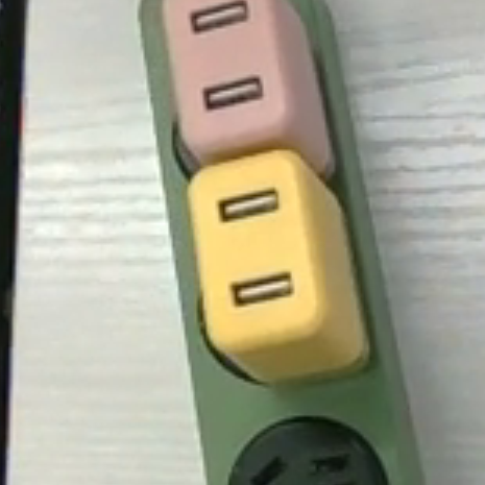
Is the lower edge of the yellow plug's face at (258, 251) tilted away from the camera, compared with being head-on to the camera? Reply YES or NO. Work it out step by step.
Normal (right, down, forward): [-0.28, -0.25, -0.93]
Result: NO

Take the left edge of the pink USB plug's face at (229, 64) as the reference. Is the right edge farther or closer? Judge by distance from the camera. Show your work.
Normal (right, down, forward): [-0.26, -0.21, -0.94]
Result: Closer

